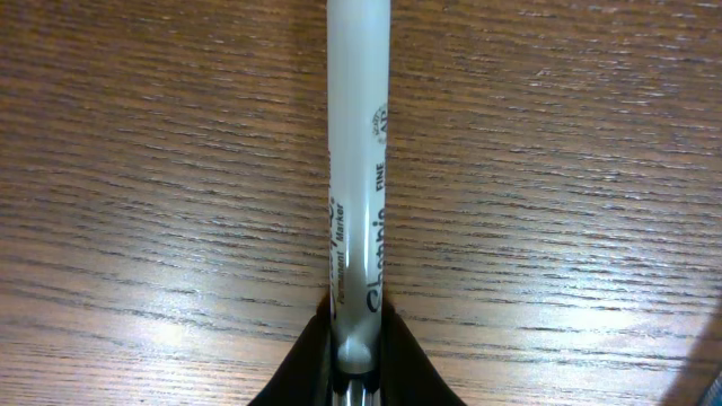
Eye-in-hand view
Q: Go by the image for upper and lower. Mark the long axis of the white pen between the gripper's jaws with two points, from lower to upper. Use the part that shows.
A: (358,404) and (353,0)
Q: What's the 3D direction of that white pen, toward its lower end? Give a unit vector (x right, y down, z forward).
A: x=0.01, y=0.95, z=0.31
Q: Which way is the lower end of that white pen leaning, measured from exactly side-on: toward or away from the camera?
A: away
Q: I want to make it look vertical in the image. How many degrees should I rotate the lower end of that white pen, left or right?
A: turn it 1° left
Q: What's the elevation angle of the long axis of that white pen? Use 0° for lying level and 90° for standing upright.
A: 5°
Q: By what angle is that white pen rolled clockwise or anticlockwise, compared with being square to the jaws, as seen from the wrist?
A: 1° anticlockwise
